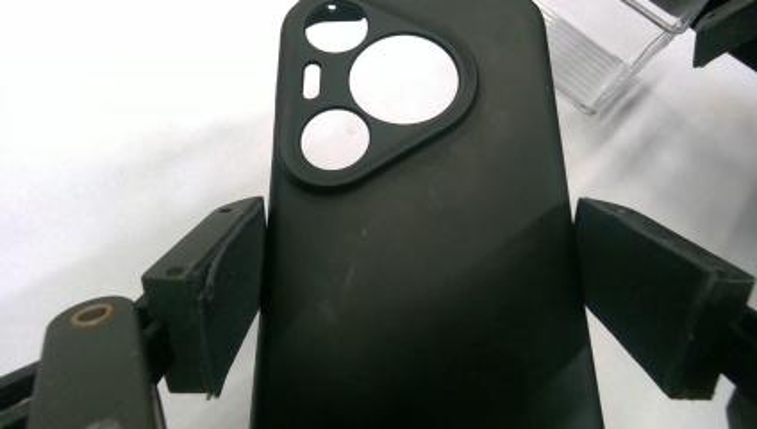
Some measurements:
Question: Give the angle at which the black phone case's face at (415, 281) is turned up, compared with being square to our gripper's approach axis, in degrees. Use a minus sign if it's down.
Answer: 35

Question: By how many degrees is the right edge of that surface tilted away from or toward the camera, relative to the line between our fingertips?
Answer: away by 1°

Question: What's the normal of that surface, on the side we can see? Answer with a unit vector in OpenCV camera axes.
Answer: [0.01, -0.28, -0.96]

